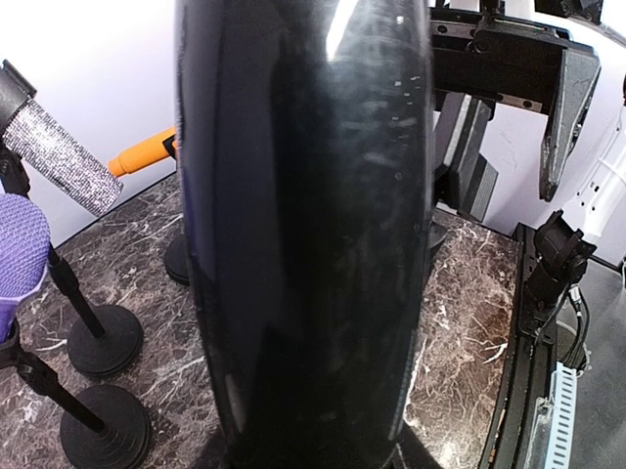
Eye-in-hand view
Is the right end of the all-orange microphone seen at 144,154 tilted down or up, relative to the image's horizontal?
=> up
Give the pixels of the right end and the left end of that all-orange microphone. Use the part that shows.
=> 178,137 and 110,171
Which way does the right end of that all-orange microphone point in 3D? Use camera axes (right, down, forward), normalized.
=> [0.94, -0.35, -0.01]
